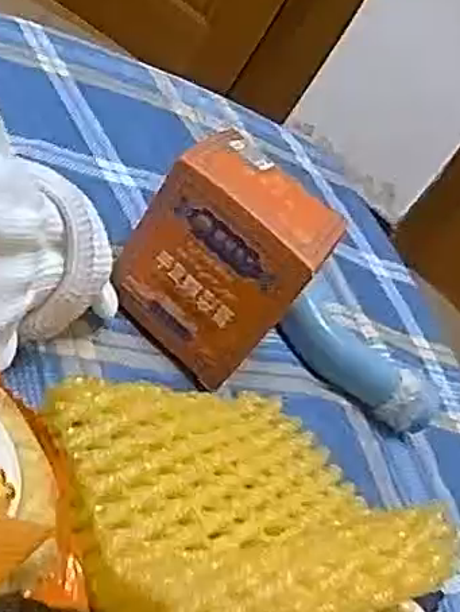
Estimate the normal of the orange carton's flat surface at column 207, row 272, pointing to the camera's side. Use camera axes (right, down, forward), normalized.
(-0.32, 0.32, -0.89)
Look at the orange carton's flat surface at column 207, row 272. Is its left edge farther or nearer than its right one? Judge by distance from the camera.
Farther.
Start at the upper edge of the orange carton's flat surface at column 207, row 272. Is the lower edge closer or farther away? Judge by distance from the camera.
Farther away.
